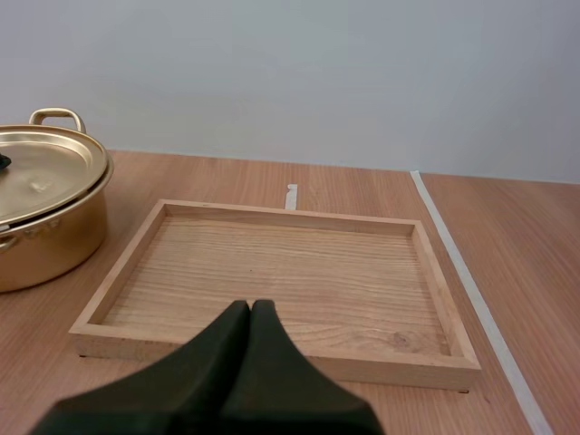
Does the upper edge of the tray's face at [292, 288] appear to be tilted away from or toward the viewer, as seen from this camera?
away
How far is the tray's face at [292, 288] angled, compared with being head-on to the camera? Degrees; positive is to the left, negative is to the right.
-4
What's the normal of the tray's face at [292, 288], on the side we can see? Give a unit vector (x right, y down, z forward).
[0.05, -0.81, -0.59]
